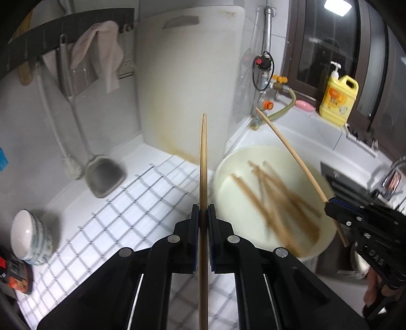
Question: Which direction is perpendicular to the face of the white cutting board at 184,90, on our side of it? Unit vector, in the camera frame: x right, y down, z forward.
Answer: [-0.47, 0.54, -0.70]

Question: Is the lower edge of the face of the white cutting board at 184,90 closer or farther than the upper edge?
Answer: farther

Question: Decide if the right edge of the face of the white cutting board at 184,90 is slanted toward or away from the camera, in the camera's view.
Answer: toward

